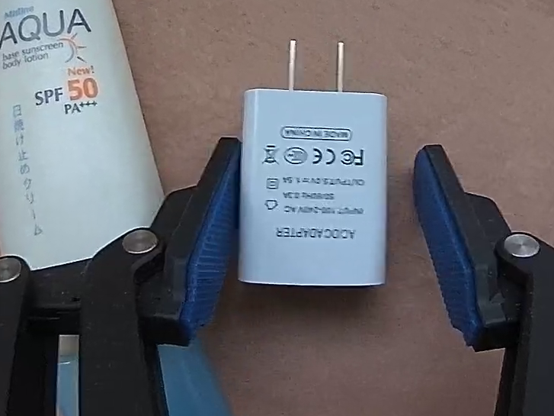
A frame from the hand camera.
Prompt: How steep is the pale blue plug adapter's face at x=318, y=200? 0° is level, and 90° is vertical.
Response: 5 deg

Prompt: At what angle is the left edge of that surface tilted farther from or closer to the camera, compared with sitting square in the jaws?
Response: 1 deg closer

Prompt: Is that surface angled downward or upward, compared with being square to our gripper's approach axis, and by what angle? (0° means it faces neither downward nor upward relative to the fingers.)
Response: 35 deg up

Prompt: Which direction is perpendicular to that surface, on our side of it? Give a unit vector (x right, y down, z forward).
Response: x=-0.08, y=0.04, z=-1.00

